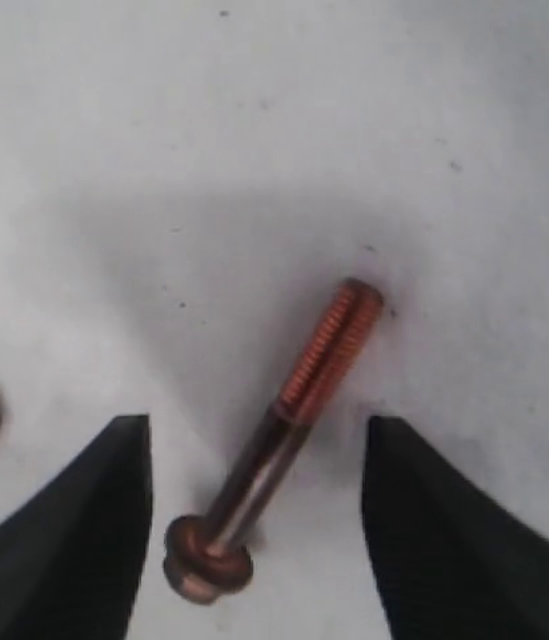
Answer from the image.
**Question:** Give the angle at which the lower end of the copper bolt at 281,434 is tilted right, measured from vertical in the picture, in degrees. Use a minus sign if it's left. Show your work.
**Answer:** Ends: lower 184,597; upper 370,286
Result: -31

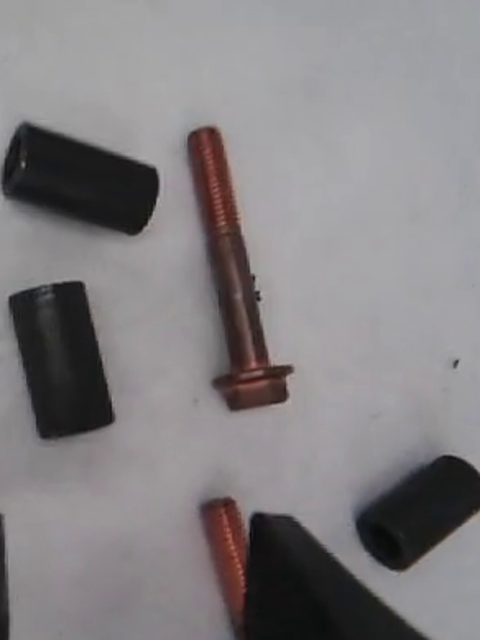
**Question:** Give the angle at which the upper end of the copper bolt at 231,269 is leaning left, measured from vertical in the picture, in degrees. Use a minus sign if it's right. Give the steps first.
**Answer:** Ends: upper 203,127; lower 259,407
Result: 11

